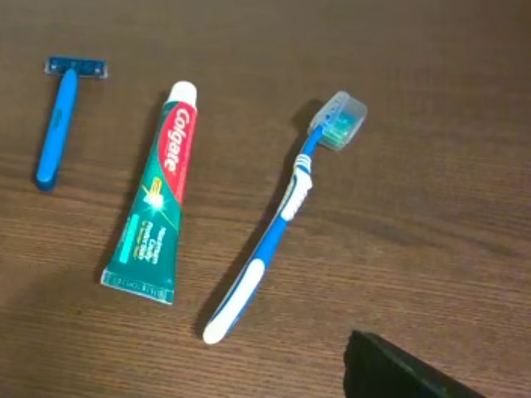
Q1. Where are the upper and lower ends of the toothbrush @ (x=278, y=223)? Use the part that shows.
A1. (x=346, y=93) and (x=213, y=347)

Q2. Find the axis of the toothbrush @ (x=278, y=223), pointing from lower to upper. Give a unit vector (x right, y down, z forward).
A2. (0.35, -0.65, 0.67)

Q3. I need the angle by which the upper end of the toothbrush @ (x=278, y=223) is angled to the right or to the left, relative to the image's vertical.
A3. right by 28°

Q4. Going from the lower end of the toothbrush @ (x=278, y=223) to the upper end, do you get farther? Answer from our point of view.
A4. yes

